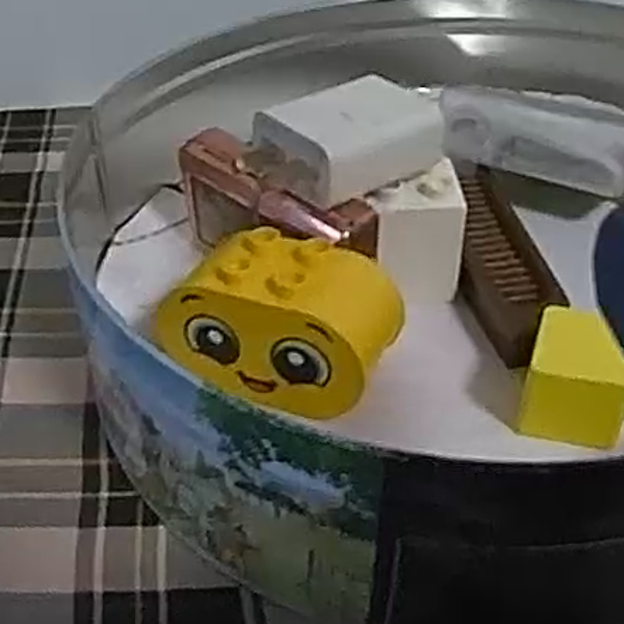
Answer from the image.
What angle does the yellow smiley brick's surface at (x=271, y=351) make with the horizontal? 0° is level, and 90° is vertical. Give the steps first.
Normal (right, down, forward): (-0.38, 0.55, -0.74)
Up: (0.01, -0.77, -0.63)
Result: 88°
